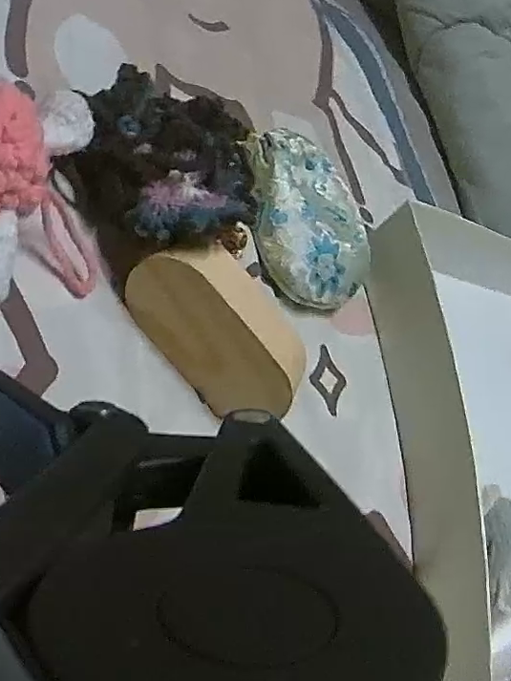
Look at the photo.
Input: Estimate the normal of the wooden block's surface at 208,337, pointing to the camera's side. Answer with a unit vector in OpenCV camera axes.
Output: [-0.19, 0.54, -0.82]
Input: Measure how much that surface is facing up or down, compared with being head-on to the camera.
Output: 33 degrees down
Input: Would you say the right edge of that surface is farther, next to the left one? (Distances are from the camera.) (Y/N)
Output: N
